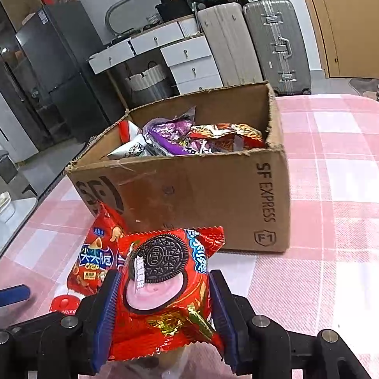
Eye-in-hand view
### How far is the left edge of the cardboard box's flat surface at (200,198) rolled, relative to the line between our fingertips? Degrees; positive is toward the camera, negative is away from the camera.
-22

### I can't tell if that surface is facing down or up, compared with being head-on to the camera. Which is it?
down

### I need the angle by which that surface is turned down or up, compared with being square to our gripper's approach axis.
36° down

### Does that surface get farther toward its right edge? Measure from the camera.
no

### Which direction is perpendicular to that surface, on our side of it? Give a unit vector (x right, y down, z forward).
x=-0.31, y=0.64, z=-0.70

